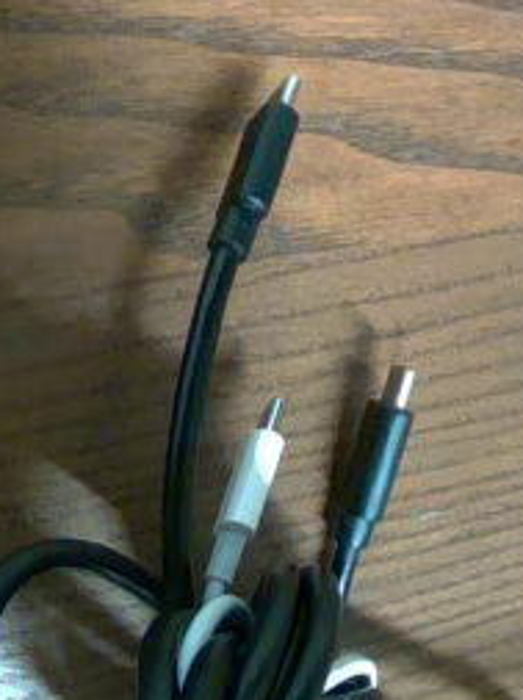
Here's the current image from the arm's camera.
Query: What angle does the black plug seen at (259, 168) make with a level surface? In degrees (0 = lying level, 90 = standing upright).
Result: 5°
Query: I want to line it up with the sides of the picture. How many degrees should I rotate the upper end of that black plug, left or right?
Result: Turn it left by 20°
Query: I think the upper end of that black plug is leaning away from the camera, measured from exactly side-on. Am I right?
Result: Yes
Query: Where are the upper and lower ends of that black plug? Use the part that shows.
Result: (294, 74) and (226, 256)
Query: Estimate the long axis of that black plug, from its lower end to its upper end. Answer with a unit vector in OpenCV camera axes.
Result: x=0.32, y=-0.90, z=0.29
